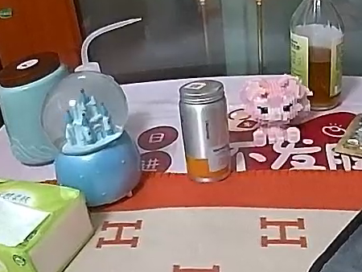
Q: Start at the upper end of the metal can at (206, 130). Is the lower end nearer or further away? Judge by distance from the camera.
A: Further away
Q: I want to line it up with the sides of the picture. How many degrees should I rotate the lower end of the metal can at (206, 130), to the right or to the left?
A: Turn it 8 degrees to the left
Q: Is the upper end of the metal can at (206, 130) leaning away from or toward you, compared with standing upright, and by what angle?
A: 8 degrees away from me
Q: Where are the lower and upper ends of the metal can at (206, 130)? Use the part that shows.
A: (214, 181) and (199, 79)
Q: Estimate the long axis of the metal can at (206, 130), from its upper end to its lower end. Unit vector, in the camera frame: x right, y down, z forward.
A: (0.17, 0.92, 0.36)
